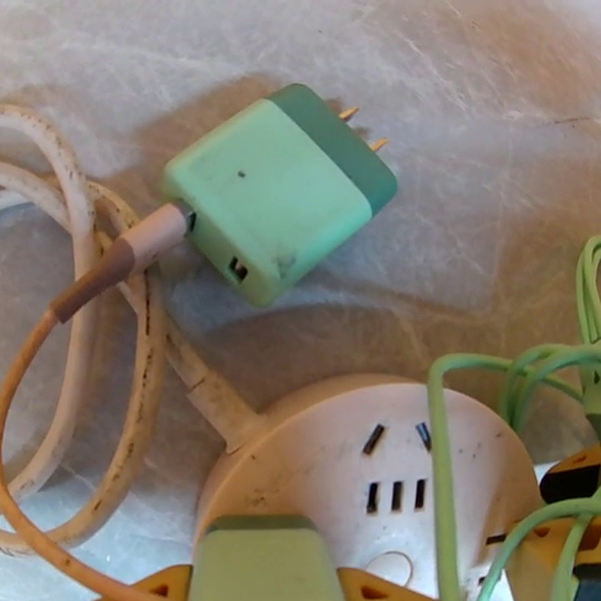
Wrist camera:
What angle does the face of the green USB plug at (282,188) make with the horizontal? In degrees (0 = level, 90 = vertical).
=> 4°
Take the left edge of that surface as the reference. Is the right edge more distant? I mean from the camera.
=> yep
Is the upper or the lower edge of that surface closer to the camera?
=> lower
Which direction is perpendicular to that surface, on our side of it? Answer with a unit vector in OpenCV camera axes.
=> (0.21, -0.12, -0.97)
